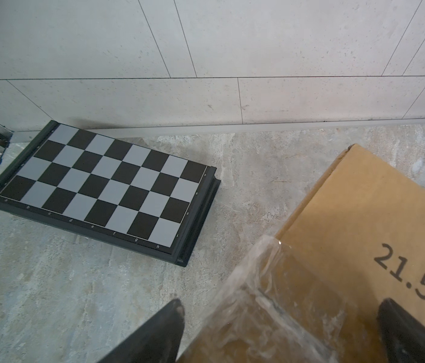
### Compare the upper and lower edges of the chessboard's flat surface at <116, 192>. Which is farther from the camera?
The upper edge

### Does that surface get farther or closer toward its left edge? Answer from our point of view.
Farther

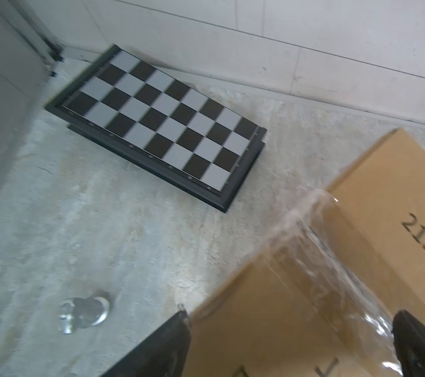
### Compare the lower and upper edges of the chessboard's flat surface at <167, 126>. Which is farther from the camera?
The upper edge

